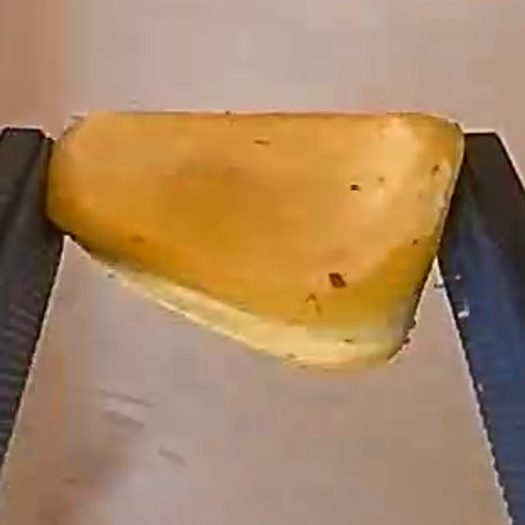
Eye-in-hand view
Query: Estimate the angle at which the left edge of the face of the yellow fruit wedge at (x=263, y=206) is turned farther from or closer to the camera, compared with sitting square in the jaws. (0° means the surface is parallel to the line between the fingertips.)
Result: 6 degrees farther
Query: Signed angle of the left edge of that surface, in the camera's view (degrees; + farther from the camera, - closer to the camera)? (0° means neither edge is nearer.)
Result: 5
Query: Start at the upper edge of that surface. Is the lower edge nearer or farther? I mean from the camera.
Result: nearer
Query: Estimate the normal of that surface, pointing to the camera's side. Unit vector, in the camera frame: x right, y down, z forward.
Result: x=-0.07, y=-0.44, z=-0.90
